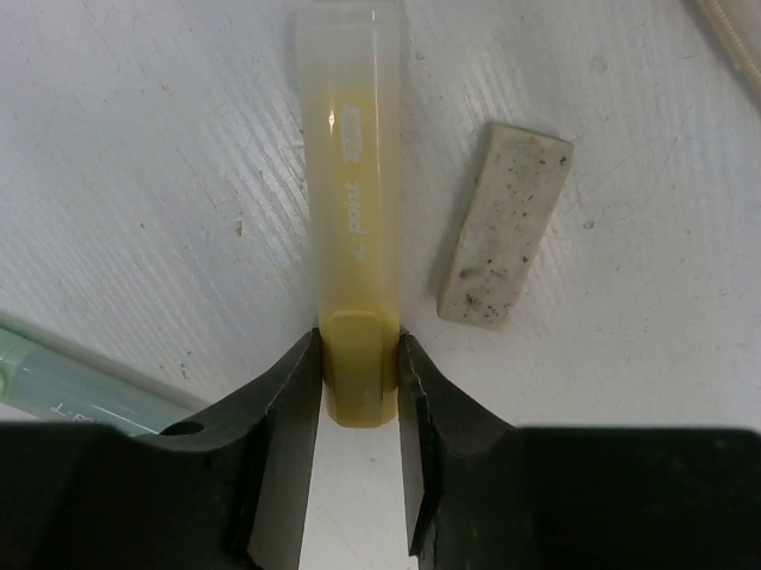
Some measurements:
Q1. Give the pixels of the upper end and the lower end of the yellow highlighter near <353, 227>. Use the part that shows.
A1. <341, 3> and <365, 428>

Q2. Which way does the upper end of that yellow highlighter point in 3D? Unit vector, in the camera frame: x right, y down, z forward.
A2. x=-0.03, y=-0.92, z=-0.39

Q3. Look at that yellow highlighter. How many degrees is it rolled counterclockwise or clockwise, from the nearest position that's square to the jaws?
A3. Counterclockwise by 3°

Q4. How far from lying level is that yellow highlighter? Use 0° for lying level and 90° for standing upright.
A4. 3°

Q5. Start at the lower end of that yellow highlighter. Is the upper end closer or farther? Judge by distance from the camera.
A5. Closer

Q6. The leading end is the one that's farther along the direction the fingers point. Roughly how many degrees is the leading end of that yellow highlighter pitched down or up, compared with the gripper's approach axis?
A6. Up by 63°

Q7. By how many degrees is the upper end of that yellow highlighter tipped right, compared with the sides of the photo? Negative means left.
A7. -3

